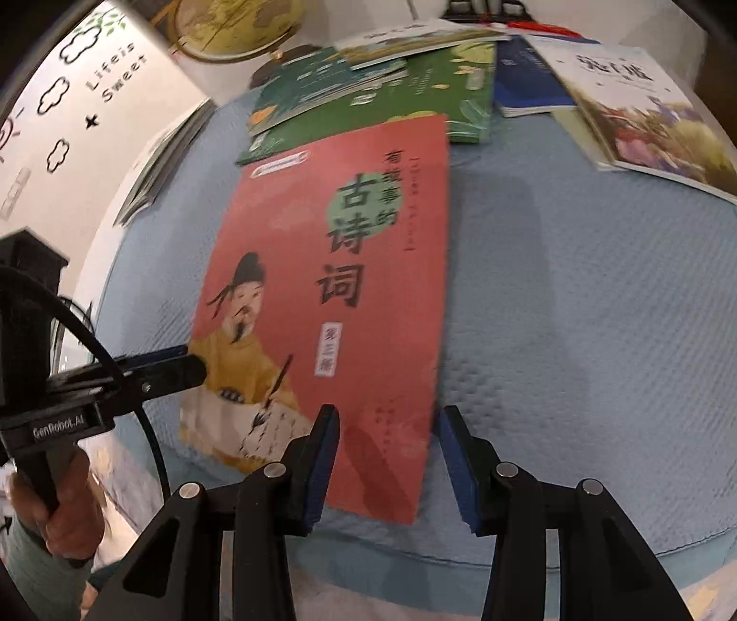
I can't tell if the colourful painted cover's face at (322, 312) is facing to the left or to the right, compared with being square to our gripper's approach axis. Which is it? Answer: left
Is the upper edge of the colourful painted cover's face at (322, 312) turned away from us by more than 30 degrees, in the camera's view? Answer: no
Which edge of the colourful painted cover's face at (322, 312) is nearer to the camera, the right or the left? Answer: right
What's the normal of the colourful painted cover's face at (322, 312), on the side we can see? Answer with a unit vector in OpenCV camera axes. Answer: (-0.35, -0.27, -0.89)
